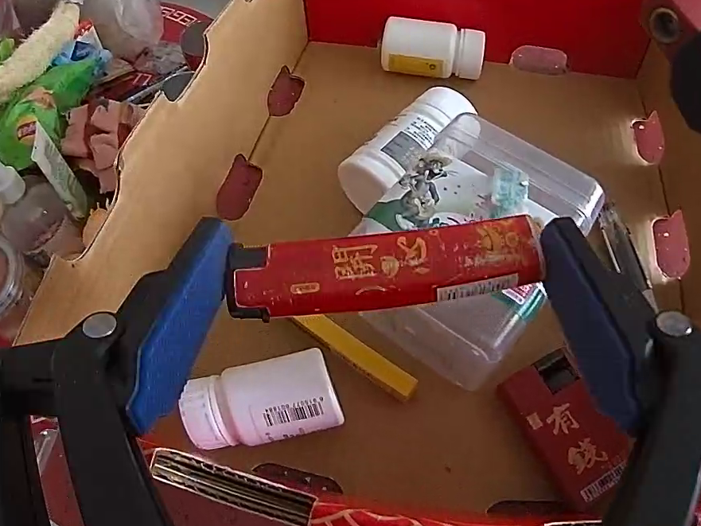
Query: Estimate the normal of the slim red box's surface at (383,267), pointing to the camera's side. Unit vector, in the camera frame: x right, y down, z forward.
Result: [-0.07, -0.35, -0.94]
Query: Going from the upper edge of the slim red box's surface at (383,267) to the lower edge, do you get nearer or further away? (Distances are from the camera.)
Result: Nearer
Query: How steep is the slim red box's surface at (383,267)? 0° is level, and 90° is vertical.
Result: 8 degrees
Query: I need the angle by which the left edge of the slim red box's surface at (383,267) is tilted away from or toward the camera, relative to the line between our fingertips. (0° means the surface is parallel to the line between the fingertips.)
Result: Away by 1 degree
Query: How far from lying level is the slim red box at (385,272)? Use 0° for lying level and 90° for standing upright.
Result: 1 degree
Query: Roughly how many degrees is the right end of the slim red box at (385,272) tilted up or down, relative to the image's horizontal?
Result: Up by 7 degrees
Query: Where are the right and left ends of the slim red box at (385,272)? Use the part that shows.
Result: (544,247) and (224,285)
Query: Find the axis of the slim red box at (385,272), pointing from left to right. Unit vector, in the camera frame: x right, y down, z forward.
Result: [0.99, -0.11, -0.03]
